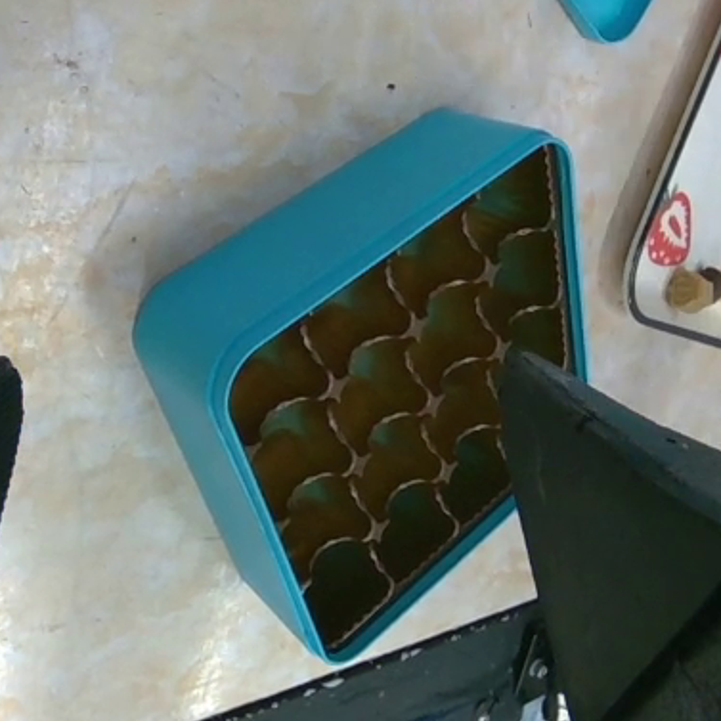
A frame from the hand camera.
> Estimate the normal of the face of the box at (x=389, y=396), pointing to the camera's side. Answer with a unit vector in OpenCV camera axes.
[0.61, 0.42, -0.67]
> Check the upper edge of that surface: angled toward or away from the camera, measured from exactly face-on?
toward
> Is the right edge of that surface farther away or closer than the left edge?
farther away
